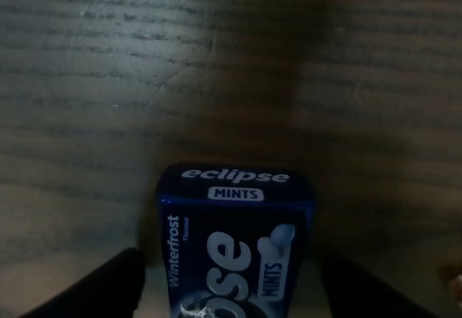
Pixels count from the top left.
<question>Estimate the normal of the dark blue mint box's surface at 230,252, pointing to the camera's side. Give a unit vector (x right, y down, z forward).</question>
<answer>[-0.04, 0.27, -0.96]</answer>
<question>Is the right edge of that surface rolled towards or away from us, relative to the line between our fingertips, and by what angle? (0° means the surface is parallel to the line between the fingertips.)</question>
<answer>0 deg</answer>
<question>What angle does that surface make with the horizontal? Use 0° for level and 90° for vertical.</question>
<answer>2 deg</answer>
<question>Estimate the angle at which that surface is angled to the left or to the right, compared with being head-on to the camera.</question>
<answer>To the left by 3 deg</answer>
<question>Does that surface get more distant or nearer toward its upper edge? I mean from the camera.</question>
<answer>Nearer</answer>
